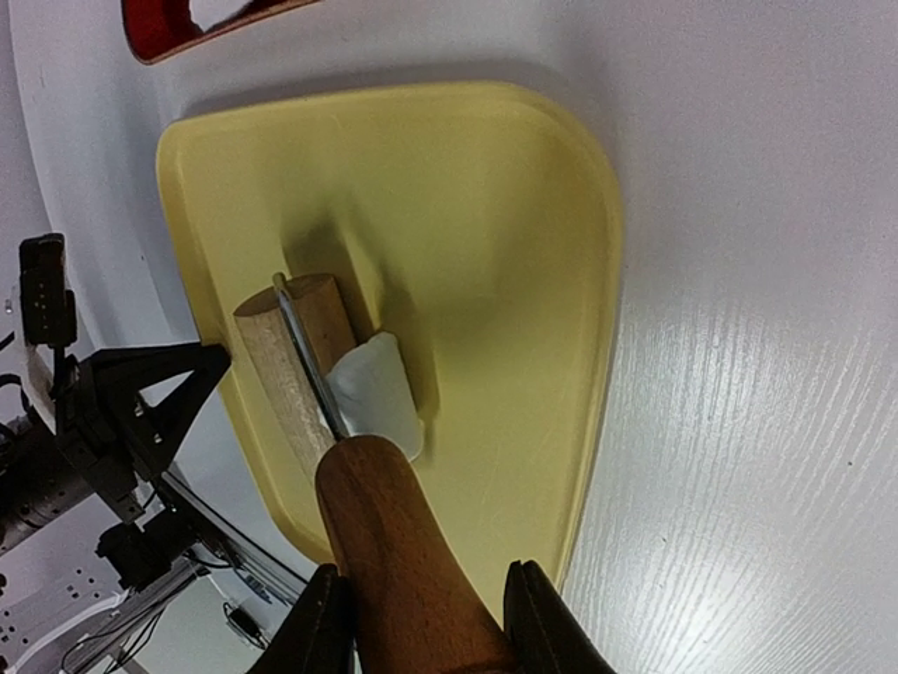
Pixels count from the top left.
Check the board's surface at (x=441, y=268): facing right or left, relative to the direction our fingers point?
left
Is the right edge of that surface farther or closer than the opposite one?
closer
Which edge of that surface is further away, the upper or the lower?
lower
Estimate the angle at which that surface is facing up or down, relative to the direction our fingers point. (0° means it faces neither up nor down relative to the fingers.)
down by 7°
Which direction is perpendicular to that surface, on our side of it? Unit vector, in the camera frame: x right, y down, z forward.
(-0.53, 0.46, -0.71)
